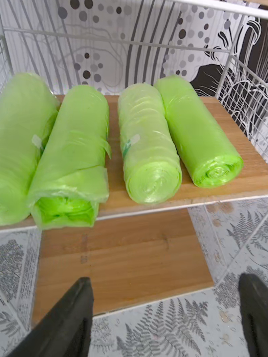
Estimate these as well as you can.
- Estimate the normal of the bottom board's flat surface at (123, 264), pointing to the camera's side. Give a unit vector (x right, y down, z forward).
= x=0.08, y=-0.66, z=-0.75
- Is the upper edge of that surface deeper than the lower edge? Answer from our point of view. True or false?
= True
